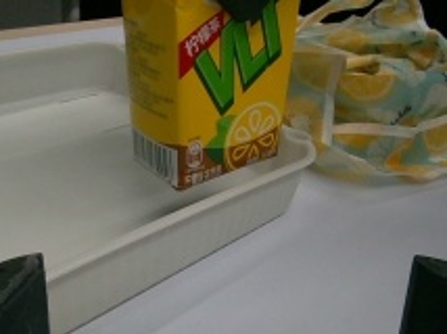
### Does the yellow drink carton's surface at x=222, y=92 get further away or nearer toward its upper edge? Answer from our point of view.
nearer

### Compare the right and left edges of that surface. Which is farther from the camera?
the right edge

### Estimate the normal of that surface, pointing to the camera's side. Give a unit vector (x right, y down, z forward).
[0.58, 0.37, -0.73]

